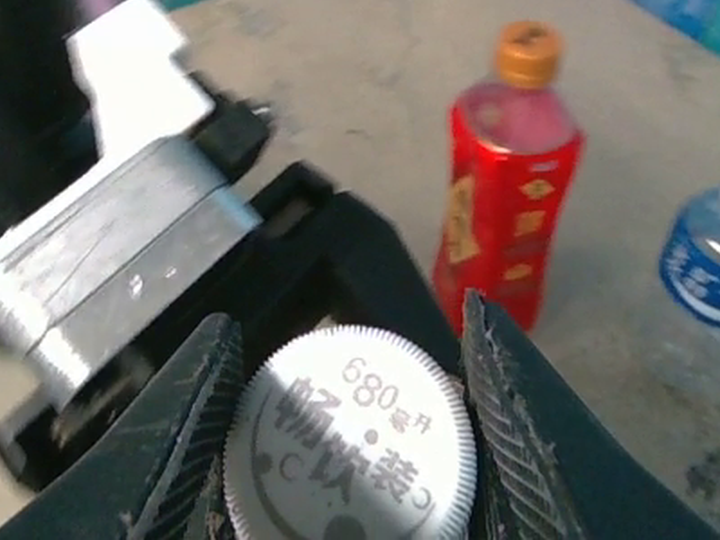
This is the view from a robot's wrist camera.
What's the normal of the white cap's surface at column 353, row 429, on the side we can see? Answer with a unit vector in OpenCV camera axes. x=-0.06, y=-0.29, z=-0.95
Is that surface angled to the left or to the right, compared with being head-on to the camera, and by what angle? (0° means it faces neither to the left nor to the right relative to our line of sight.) to the left by 4°
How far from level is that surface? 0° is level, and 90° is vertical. 18°
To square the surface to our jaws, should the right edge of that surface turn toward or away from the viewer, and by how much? turn it away from the viewer by 4°
